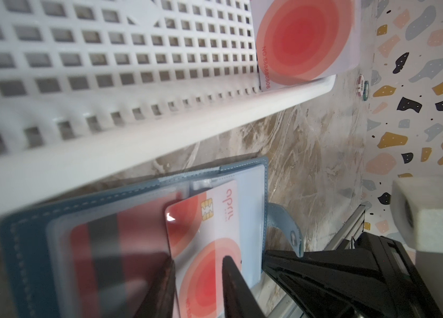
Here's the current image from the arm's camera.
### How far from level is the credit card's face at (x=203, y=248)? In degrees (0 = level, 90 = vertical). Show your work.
Normal (right, down, forward): (0.70, 0.03, -0.71)
Up: (0.72, 0.07, -0.69)
Result: 3°.

